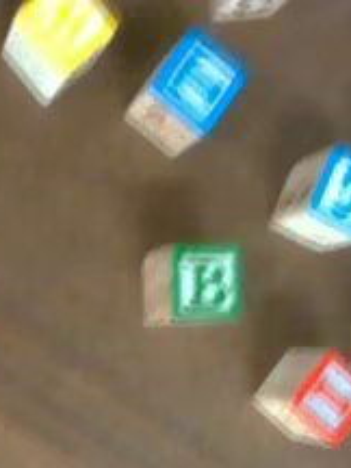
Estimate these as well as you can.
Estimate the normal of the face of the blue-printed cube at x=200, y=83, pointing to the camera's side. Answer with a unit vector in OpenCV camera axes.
[0.39, -0.15, -0.91]

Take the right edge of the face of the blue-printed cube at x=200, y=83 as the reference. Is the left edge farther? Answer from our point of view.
No

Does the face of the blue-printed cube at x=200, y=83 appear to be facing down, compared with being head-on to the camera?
No

